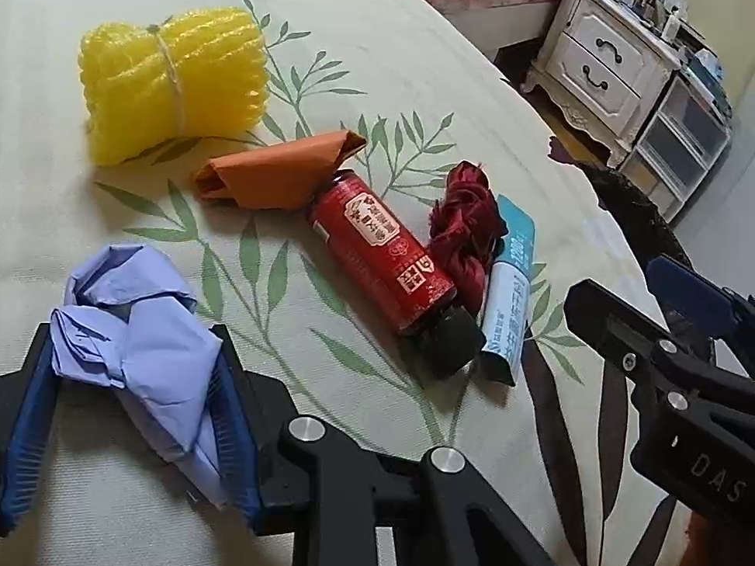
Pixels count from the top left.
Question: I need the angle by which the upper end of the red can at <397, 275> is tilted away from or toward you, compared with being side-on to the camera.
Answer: away by 5 degrees

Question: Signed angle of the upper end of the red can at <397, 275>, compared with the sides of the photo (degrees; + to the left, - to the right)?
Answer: 38

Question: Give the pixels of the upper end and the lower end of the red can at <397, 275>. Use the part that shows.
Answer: <324, 187> and <464, 365>

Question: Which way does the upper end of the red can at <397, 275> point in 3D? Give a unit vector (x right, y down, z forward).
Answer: (-0.63, -0.77, 0.10)

